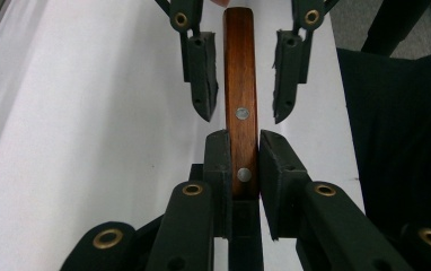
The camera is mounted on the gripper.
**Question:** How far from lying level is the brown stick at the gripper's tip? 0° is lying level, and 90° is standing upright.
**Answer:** 9 deg.

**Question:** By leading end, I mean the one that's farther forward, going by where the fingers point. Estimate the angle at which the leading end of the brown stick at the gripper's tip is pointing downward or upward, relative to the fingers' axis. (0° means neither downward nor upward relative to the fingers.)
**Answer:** 62 deg upward.

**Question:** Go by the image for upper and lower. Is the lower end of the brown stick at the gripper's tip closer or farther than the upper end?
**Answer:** Closer.

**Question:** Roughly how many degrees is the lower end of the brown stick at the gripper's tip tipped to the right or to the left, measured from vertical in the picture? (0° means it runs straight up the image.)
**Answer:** 3 deg to the right.

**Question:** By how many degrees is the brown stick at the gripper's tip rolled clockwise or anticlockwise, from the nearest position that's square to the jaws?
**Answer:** 2 deg anticlockwise.

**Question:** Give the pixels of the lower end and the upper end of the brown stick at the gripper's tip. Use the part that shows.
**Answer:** 245,199 and 235,7

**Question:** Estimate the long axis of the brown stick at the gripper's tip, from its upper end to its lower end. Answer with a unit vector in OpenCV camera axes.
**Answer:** x=0.03, y=0.98, z=-0.18

